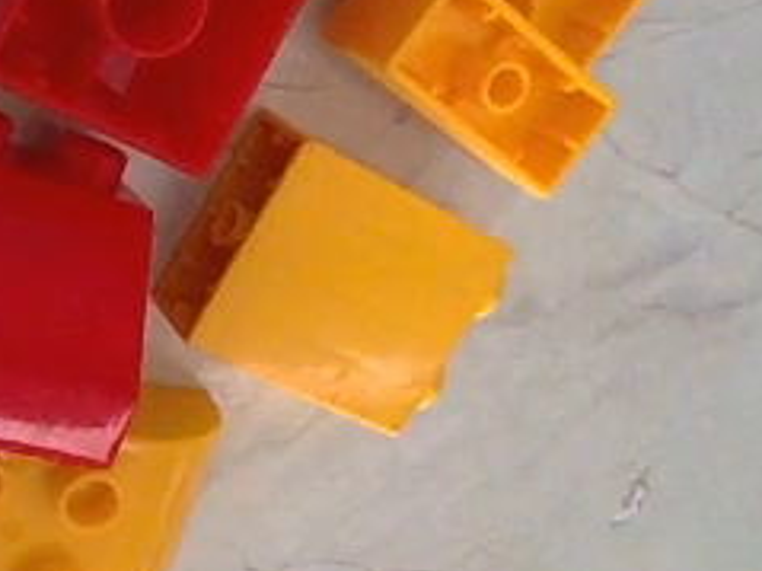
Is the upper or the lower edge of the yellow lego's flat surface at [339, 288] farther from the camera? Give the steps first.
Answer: Normal (right, down, forward): (0.46, 0.38, -0.80)
Result: Lower
